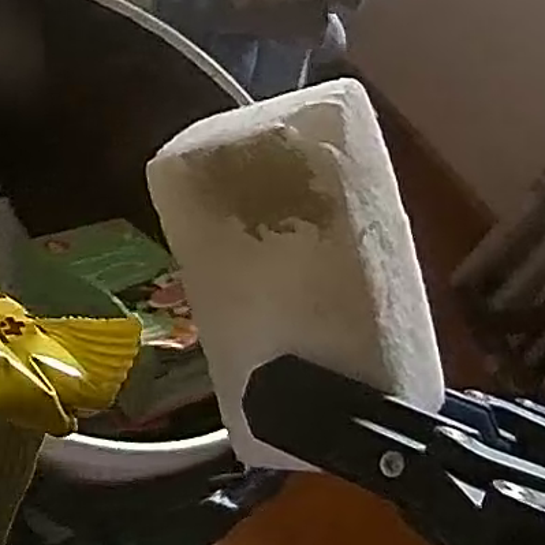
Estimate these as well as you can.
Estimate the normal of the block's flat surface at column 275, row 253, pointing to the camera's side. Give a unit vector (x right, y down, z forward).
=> x=-0.23, y=0.41, z=-0.88
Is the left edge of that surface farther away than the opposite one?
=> Yes.
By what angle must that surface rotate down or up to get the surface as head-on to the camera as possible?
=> Turn it 24° up.
